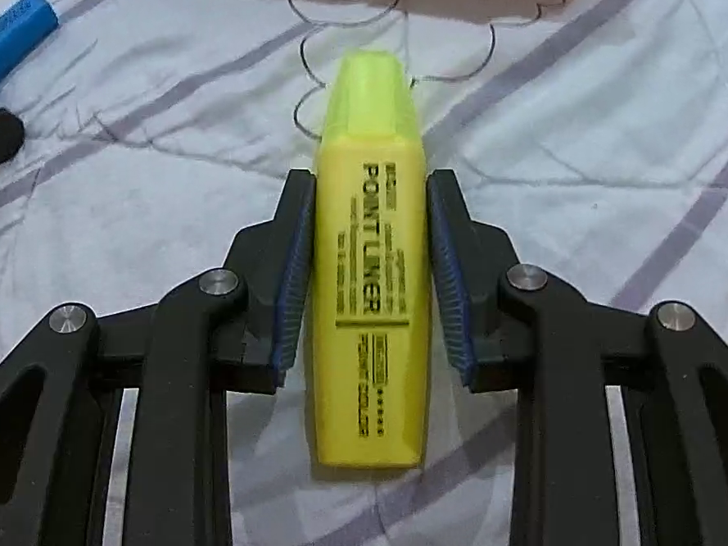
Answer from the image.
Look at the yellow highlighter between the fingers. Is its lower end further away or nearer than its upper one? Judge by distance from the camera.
Nearer
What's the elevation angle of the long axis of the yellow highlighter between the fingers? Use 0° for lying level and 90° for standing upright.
6°
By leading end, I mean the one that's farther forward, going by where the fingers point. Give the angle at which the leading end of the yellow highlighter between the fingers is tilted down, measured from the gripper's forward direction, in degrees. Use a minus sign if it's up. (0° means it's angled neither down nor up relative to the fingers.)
-41
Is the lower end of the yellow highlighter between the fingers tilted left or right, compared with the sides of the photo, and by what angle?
1° left
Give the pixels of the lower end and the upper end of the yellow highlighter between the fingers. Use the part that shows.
x=365, y=470 and x=370, y=49
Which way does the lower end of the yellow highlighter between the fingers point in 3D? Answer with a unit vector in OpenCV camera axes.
(-0.02, 0.98, -0.17)
